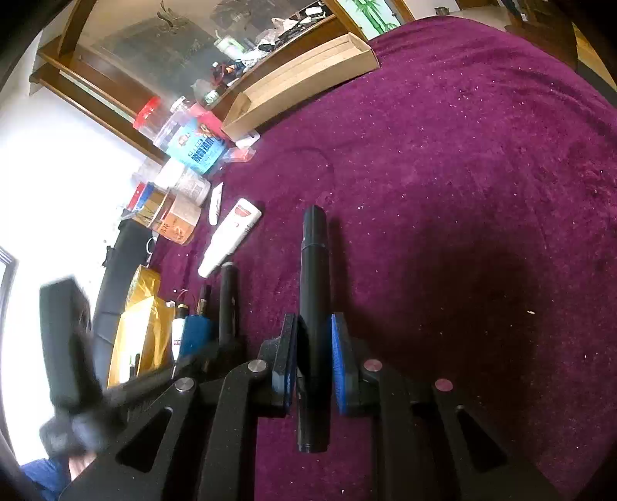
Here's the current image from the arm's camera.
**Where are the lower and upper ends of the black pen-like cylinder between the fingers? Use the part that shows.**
x=314, y=452 and x=314, y=205

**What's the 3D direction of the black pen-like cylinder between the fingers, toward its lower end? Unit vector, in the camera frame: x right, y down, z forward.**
x=-0.01, y=0.81, z=-0.58

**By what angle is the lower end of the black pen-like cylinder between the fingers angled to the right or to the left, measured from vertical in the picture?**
0°

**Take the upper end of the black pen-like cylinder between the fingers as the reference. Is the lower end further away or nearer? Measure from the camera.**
nearer

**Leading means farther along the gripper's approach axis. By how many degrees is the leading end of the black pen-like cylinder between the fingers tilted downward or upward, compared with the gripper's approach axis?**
up by 42°

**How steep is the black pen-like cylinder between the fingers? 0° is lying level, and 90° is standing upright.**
3°

